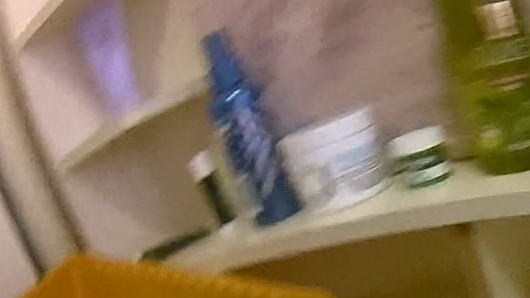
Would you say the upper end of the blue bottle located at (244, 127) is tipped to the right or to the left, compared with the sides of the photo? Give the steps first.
Ends: upper (210, 33); lower (282, 221)
Result: left
